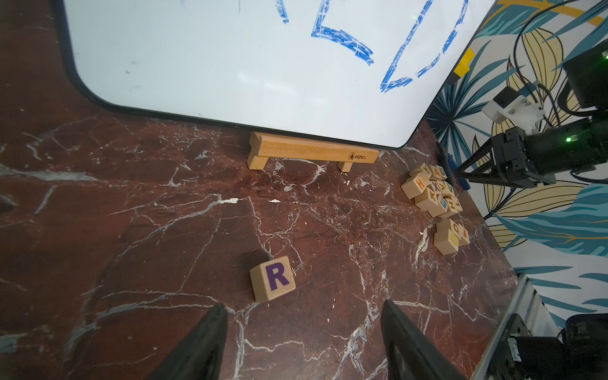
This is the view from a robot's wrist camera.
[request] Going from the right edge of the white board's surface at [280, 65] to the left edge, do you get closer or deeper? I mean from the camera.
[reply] Closer
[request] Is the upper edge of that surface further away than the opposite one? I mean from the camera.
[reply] No
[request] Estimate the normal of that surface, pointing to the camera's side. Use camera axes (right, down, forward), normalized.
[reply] [0.48, 0.62, -0.62]
